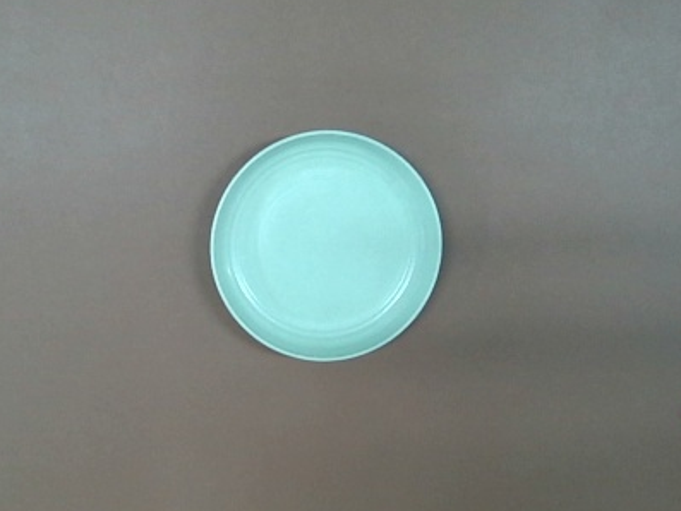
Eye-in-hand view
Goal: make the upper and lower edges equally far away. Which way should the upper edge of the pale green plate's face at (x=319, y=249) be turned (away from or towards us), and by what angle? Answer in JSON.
{"turn": "away", "degrees": 7}
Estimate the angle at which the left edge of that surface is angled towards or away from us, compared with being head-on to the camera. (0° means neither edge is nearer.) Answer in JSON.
{"direction": "towards", "degrees": 5}
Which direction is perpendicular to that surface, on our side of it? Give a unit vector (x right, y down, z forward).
[0.11, 0.13, -0.99]
